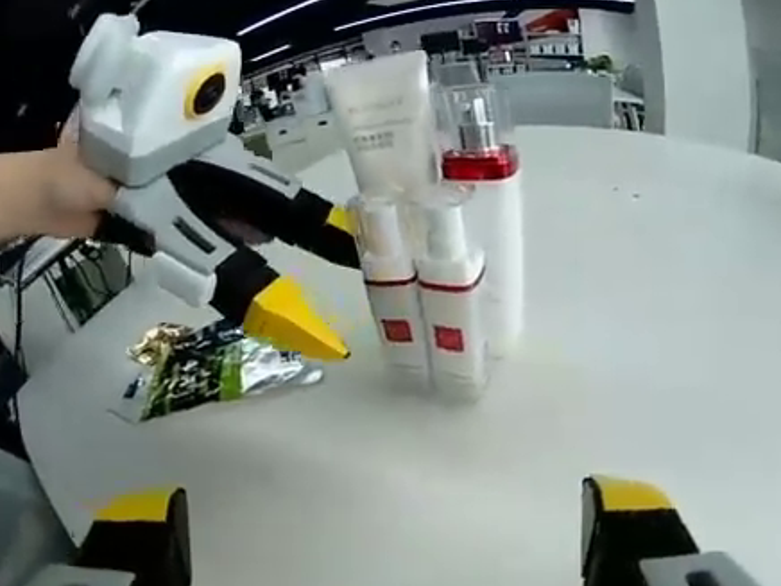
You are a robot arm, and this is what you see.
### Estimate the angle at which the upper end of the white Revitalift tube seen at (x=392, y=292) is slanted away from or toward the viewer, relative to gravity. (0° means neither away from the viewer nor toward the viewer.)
Away by 7°.

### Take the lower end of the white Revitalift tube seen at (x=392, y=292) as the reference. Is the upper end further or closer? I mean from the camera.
Closer.

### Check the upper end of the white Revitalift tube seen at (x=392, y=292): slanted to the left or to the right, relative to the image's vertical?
Left.

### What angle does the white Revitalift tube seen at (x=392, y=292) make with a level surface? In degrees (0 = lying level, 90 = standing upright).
83°.

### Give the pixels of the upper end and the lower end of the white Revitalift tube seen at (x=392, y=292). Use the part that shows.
(x=368, y=194) and (x=415, y=390)

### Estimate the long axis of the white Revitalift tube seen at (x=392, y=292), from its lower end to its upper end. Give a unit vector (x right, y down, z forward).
x=-0.21, y=-0.88, z=-0.42

